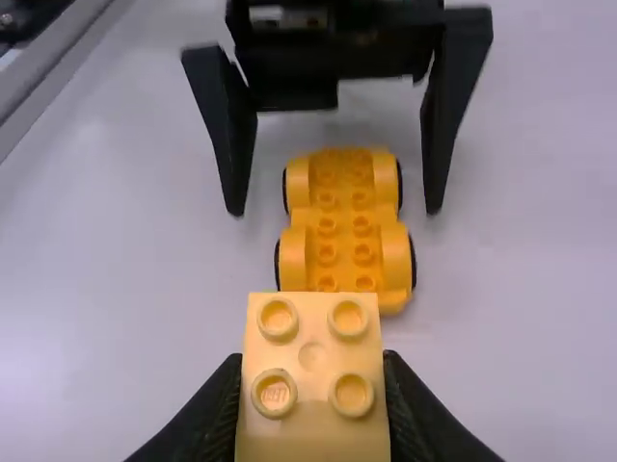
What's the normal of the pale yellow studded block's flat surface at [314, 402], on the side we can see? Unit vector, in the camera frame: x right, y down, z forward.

x=-0.01, y=-0.44, z=-0.90

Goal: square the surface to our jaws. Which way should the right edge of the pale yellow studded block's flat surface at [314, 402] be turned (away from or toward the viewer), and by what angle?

0°

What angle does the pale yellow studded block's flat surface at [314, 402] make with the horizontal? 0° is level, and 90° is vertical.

12°

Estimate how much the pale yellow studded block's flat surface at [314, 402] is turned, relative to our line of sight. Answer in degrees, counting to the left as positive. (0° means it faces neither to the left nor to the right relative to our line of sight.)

0

